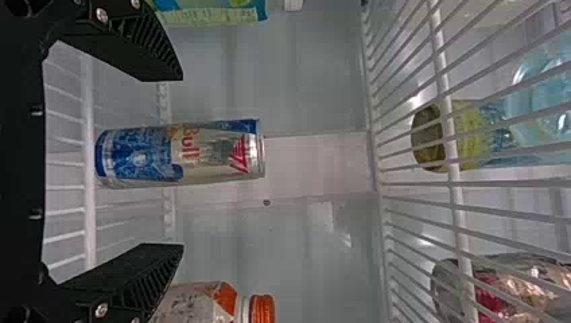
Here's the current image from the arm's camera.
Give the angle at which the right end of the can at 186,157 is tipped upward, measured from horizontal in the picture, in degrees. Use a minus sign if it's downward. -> 3
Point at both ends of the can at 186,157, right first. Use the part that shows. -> 263,153 and 95,161
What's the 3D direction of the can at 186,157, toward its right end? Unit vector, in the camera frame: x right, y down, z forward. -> [1.00, -0.05, 0.00]
